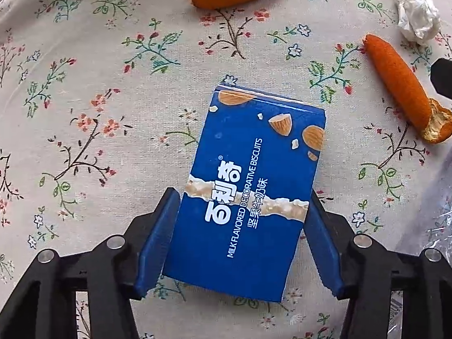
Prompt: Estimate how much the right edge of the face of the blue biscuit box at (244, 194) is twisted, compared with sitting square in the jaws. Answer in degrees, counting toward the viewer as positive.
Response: 2

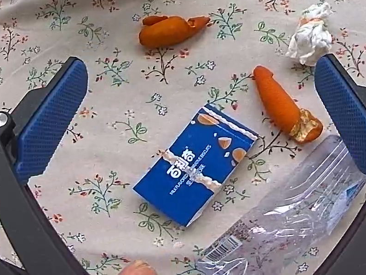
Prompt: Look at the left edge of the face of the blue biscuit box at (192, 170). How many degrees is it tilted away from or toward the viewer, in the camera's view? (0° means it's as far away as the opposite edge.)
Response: 5° away from the viewer

